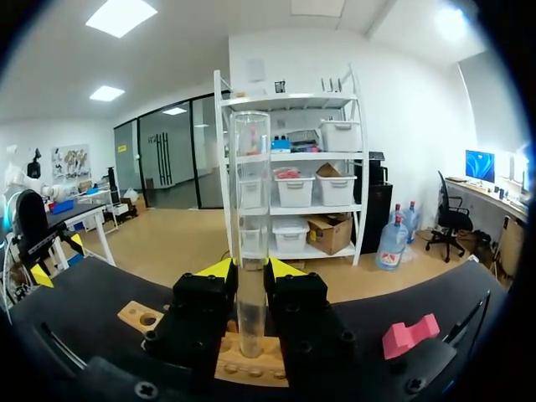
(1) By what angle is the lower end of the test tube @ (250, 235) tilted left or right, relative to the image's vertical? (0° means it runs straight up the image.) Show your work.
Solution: Ends: lower (250, 357); upper (252, 111)
Result: 0 degrees
